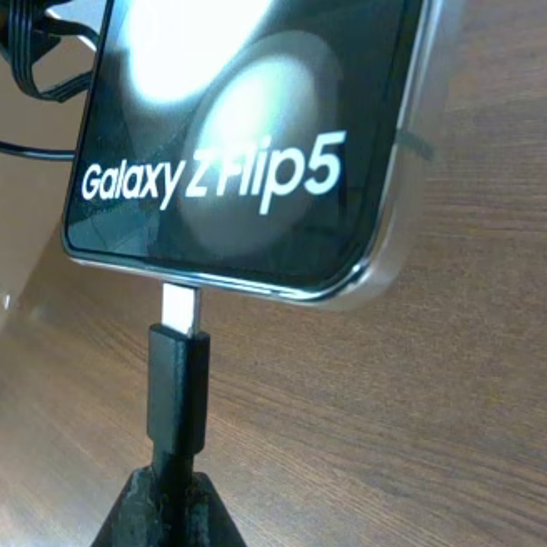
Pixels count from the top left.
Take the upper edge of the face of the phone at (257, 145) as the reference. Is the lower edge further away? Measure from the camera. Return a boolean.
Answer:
False
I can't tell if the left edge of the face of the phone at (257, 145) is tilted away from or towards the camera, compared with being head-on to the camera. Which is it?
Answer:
Away from the camera
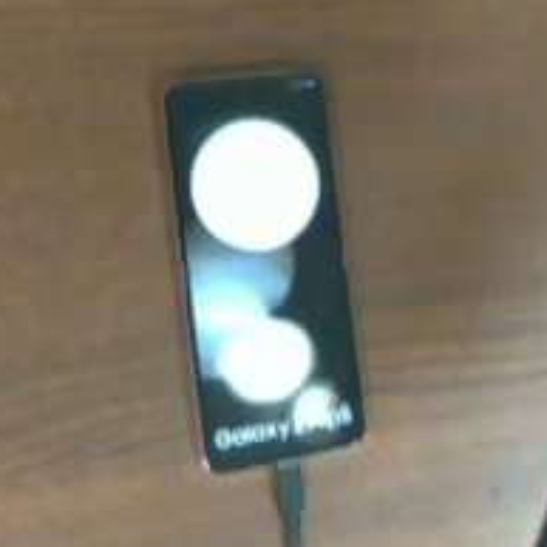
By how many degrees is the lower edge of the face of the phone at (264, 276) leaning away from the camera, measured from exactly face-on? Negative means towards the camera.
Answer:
2
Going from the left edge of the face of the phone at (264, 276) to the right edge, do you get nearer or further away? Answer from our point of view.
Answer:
Further away
